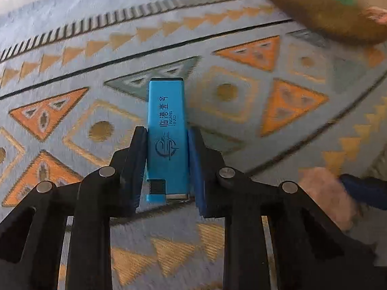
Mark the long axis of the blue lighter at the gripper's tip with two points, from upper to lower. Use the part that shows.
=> column 164, row 77 and column 168, row 202
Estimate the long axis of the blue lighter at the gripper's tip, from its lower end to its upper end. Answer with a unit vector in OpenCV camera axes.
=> x=-0.09, y=-0.95, z=0.29
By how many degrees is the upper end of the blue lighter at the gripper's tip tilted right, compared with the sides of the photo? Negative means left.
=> -2
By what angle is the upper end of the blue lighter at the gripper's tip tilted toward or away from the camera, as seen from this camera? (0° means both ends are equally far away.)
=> 21° away.
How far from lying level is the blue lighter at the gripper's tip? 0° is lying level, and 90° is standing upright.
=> 3°.
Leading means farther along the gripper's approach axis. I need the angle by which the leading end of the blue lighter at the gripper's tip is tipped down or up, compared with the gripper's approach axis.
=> 39° up.
